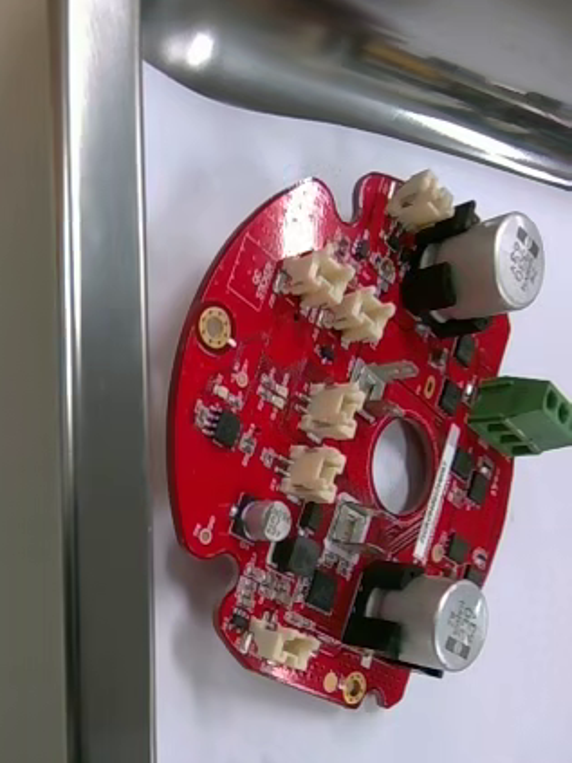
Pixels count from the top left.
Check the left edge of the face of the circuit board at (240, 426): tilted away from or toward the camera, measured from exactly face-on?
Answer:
toward
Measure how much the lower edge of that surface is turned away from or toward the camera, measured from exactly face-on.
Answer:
7° toward
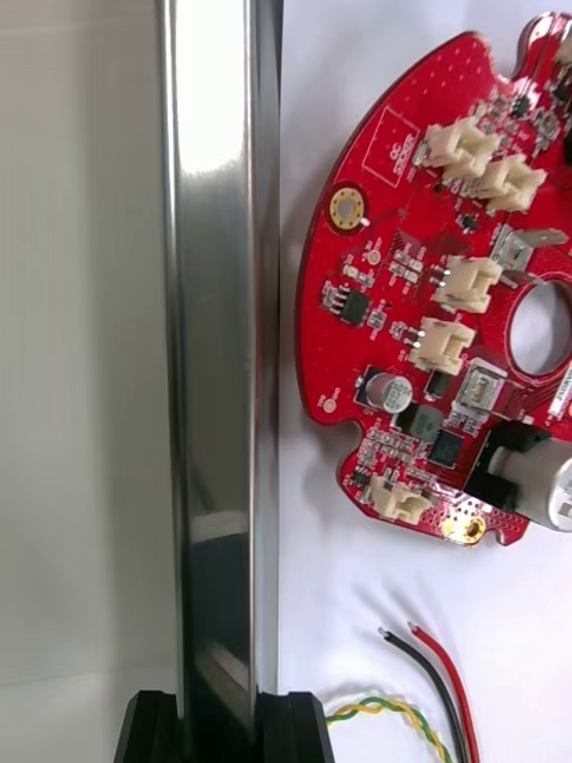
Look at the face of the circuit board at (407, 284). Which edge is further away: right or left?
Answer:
right
